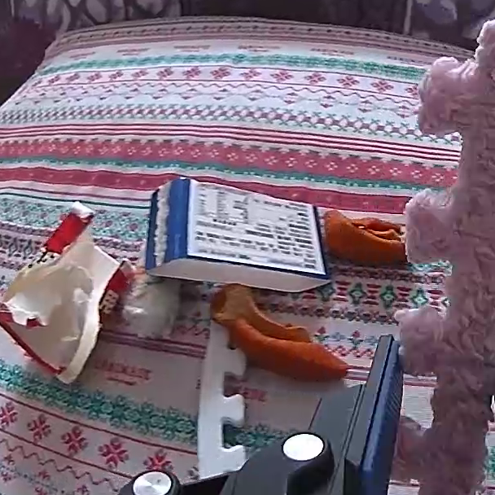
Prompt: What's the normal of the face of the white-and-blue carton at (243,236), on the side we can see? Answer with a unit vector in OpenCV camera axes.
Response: (0.30, -0.59, -0.75)

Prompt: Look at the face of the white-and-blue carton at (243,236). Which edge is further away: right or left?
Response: The right edge.

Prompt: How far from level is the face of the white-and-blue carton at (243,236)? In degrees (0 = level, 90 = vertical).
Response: 30°.

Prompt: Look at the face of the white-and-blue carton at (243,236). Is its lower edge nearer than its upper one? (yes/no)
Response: Yes.

